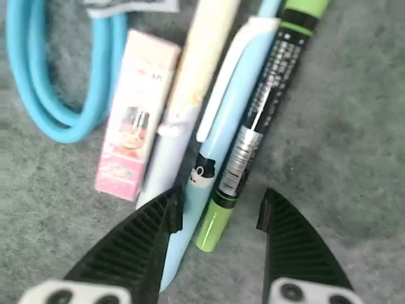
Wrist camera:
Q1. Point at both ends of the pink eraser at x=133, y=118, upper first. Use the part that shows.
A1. x=155, y=36 and x=112, y=197

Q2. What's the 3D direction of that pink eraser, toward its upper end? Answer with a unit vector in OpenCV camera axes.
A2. x=0.33, y=-0.88, z=-0.33

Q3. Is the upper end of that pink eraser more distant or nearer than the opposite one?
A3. Nearer.

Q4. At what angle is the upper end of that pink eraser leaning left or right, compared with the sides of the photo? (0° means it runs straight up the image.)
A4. 15 degrees right.

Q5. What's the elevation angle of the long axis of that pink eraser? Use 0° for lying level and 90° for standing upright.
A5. 2 degrees.

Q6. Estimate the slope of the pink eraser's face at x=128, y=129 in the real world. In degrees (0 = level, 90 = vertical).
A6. 2 degrees.

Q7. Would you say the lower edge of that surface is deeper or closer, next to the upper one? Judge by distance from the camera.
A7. Deeper.

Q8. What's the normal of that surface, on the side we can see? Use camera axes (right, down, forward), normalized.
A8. x=0.01, y=0.36, z=-0.93

